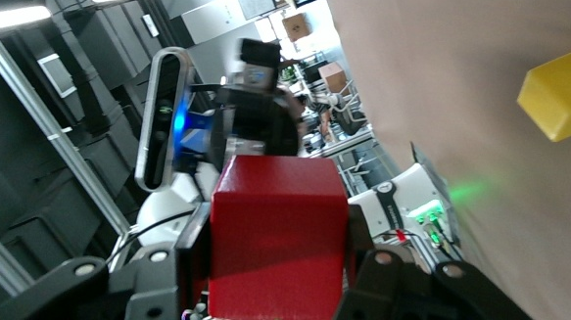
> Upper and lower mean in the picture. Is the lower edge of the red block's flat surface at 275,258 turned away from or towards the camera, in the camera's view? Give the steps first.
Normal (right, down, forward): (-0.03, 0.25, -0.97)
Result: away
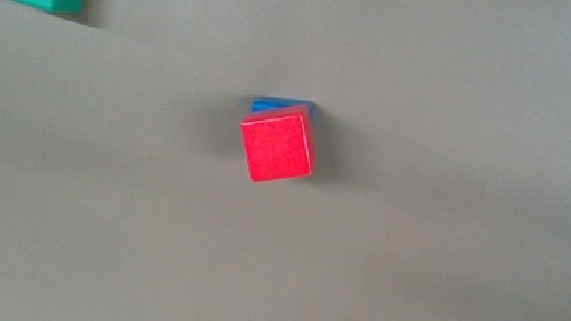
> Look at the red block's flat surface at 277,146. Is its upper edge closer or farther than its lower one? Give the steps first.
Normal (right, down, forward): (-0.13, 0.21, -0.97)
Result: closer
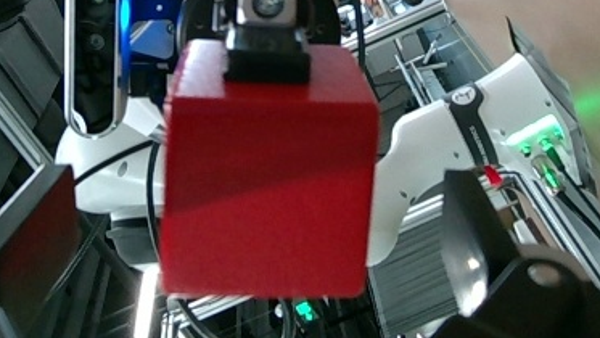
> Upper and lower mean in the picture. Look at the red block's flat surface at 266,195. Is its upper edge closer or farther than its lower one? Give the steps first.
Normal (right, down, forward): (0.04, 0.50, -0.86)
Result: closer
